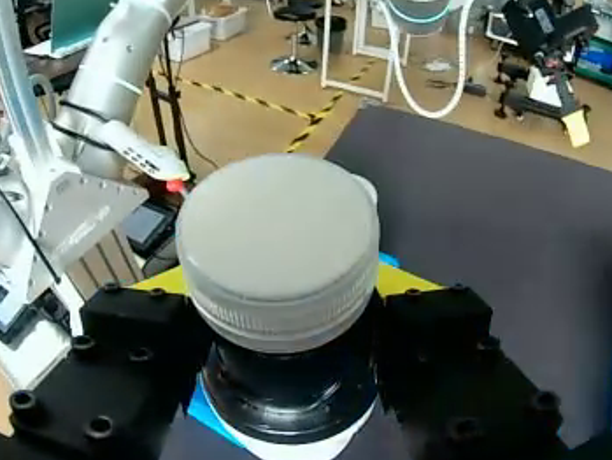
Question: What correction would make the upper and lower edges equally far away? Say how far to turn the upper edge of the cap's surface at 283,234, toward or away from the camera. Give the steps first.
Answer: Normal (right, down, forward): (-0.02, -0.52, -0.85)
Result: turn it toward the camera by 31°

